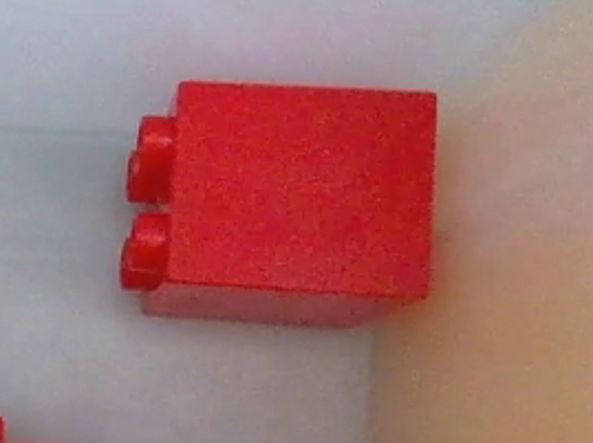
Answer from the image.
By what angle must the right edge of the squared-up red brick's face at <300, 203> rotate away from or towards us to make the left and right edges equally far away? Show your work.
Normal (right, down, forward): (0.28, -0.22, -0.93)
Result: turn it 17° towards us
